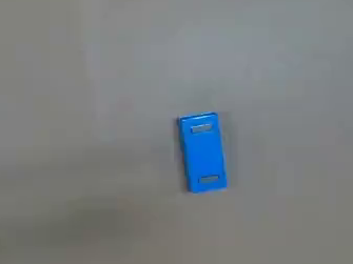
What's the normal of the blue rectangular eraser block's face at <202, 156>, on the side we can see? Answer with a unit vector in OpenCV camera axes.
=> [0.09, 0.14, -0.99]
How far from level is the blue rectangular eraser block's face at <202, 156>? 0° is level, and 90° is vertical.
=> 4°
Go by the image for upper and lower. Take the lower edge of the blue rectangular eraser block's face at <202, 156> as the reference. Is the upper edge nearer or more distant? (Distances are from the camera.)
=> Nearer
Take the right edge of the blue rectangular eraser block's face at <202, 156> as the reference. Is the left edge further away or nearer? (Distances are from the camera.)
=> Nearer
